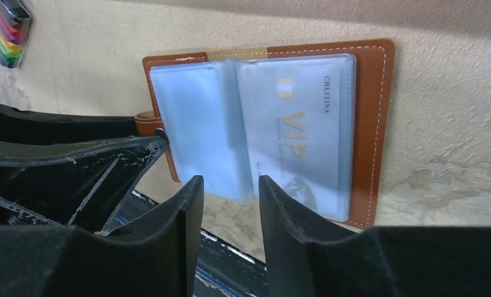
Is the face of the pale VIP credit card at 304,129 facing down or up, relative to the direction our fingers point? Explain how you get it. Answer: Normal (right, down, forward): (-0.49, 0.41, -0.77)
Fingers: (-0.03, -0.77, 0.64)
Result: up
